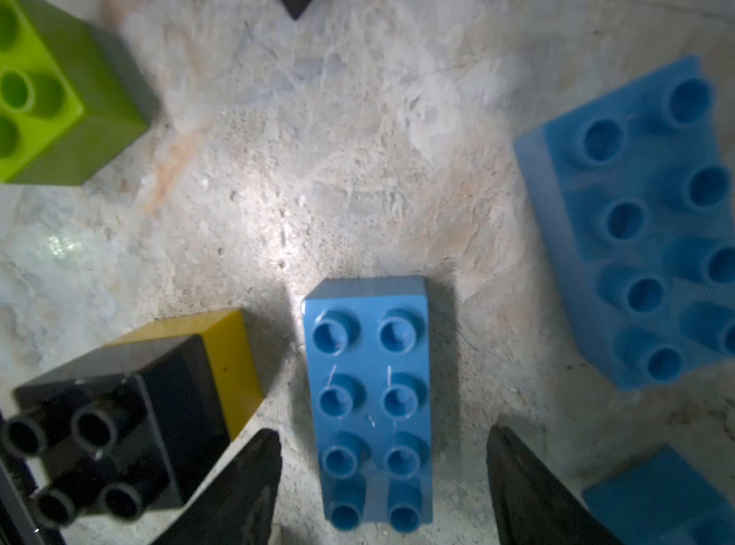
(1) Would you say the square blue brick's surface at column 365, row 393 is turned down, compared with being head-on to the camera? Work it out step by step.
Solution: Normal (right, down, forward): (-0.06, 0.24, -0.97)
Result: yes
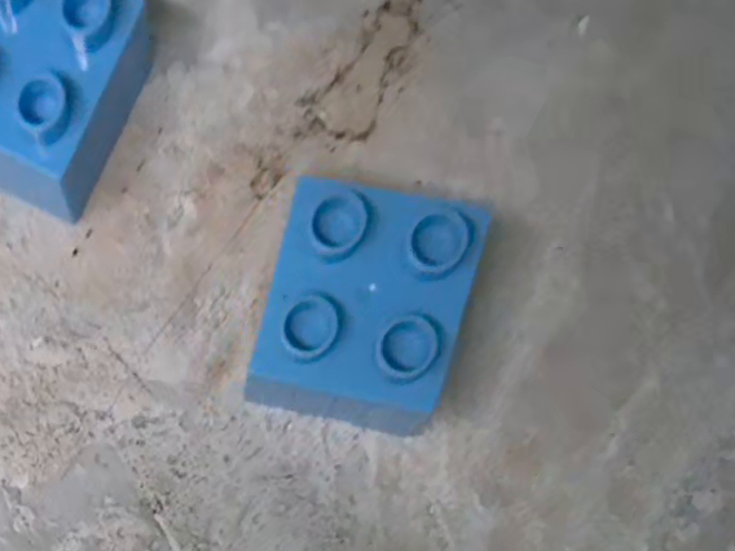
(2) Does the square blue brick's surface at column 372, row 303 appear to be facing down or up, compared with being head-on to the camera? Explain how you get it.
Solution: Normal (right, down, forward): (0.20, -0.24, -0.95)
Result: up
